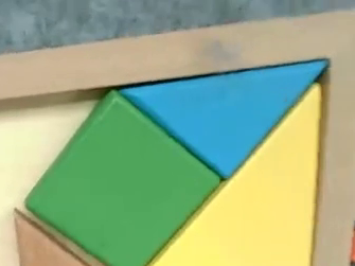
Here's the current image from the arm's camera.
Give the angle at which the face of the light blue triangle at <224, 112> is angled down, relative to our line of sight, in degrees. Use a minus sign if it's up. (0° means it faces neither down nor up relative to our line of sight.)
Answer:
3
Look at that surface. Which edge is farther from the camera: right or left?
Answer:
The right edge
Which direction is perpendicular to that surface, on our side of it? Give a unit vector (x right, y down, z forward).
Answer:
[0.31, 0.07, -0.95]
